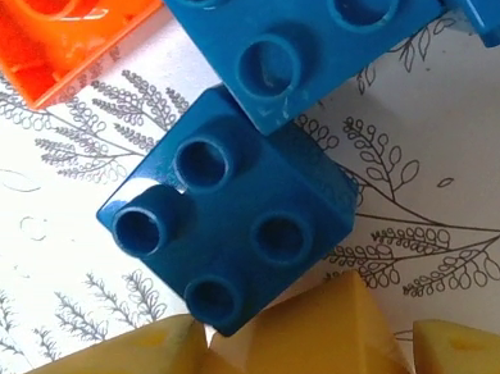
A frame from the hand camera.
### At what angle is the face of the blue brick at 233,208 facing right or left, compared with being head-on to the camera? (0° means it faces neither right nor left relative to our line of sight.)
Left by 16 deg

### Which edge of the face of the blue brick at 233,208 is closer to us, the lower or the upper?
The upper edge

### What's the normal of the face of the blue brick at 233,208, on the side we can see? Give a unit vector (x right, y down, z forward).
[-0.23, 0.30, -0.93]

